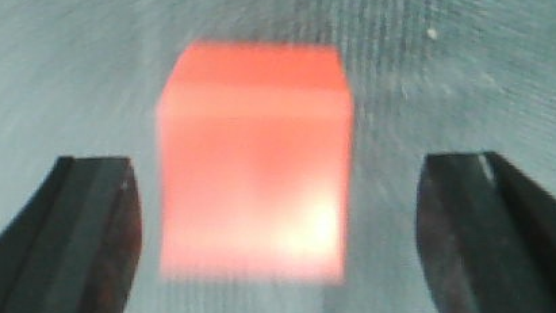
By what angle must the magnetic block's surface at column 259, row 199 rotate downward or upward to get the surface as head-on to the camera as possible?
Turn it upward by 27 degrees.
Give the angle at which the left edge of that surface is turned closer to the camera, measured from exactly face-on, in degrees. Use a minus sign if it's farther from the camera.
-3
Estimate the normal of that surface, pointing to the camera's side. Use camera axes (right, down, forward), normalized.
(-0.02, 0.41, -0.91)
